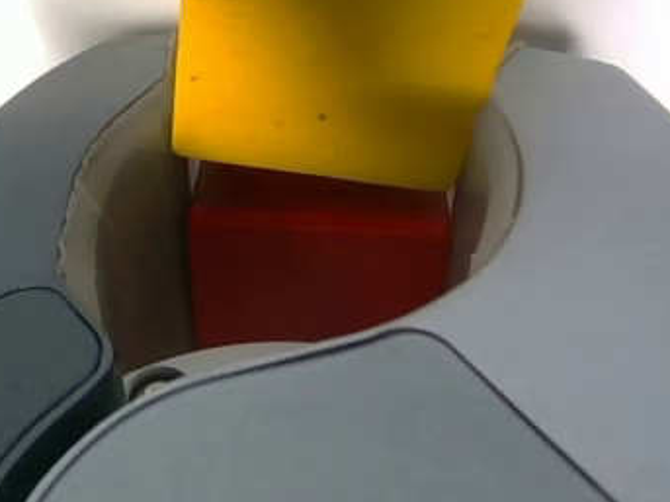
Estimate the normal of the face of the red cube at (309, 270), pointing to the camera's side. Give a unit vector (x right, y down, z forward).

(0.04, 0.67, -0.74)

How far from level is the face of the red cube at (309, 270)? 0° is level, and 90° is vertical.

3°

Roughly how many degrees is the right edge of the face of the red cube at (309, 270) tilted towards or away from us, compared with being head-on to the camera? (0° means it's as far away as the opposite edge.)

Away by 1°

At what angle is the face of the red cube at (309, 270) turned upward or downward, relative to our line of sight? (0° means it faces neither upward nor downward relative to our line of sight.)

Down by 44°

